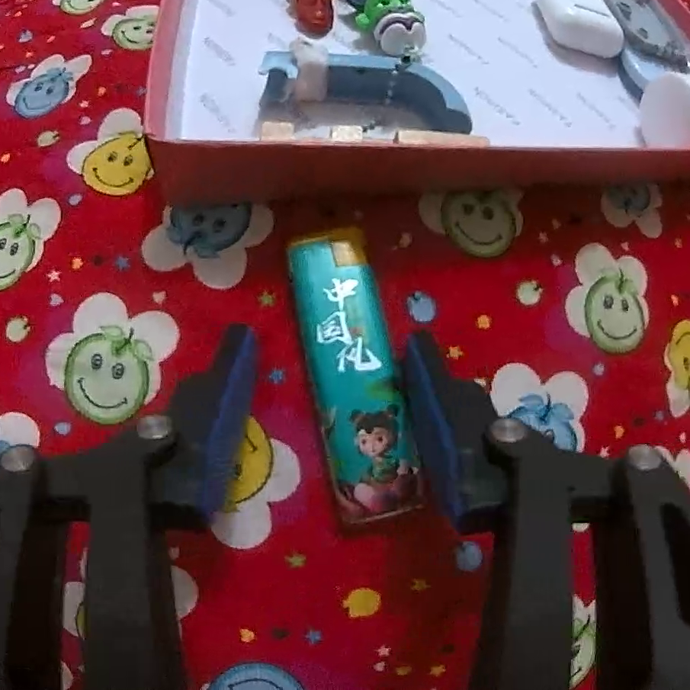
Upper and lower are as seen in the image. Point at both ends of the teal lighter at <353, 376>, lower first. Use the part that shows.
<383, 518> and <323, 233>
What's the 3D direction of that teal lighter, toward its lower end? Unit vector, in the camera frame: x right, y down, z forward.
(0.20, 0.95, -0.25)
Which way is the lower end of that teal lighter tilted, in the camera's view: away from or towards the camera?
towards the camera
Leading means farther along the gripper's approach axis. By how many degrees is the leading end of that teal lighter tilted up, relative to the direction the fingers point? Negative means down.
44
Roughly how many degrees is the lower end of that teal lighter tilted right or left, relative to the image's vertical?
right by 12°
